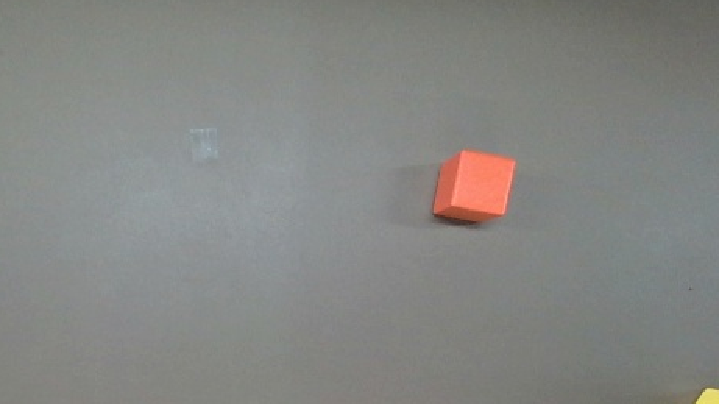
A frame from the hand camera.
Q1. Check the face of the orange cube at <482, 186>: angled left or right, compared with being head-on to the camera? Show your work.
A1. Normal (right, down, forward): (0.22, -0.13, -0.97)
Result: right

